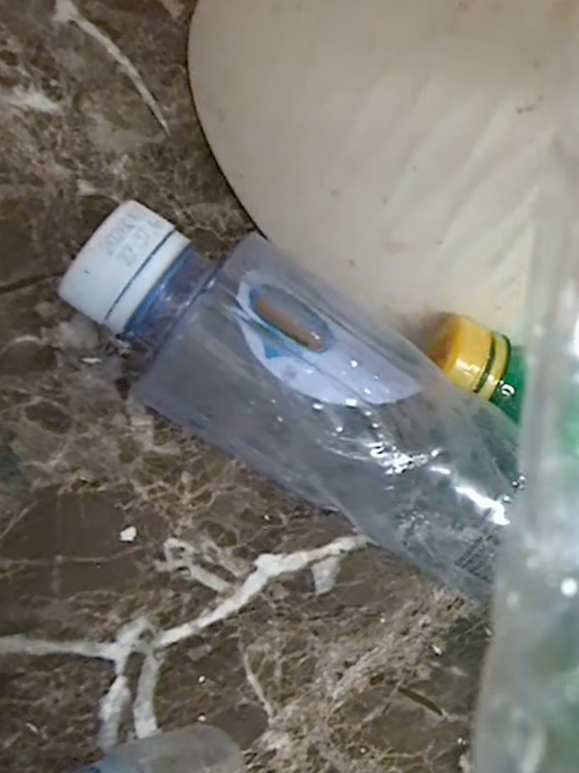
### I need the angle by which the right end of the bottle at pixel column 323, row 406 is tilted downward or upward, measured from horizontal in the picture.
down by 33°

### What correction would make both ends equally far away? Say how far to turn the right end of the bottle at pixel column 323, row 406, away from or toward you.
turn it toward me by 4°

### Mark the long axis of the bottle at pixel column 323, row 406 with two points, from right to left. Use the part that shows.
column 524, row 536 and column 81, row 248

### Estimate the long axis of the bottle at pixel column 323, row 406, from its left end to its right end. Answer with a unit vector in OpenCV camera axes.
x=0.83, y=0.56, z=0.04

